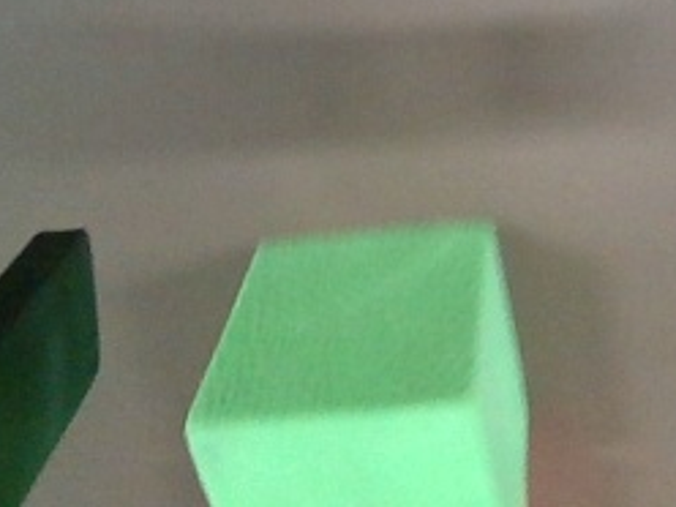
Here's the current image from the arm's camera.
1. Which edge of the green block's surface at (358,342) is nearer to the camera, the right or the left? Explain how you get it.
Normal (right, down, forward): (-0.21, -0.81, -0.55)
Result: right
